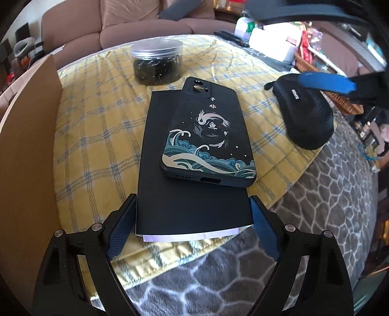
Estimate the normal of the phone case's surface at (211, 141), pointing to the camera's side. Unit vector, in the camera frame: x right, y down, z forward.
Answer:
(0.14, -0.58, -0.80)
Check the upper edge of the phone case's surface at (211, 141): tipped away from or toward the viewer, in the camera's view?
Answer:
Away from the viewer.
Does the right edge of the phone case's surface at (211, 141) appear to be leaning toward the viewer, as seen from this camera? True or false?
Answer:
False.
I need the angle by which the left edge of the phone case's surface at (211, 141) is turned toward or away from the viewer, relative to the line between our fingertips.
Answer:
7° toward the viewer.
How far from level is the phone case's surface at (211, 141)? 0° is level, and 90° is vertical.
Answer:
4°.
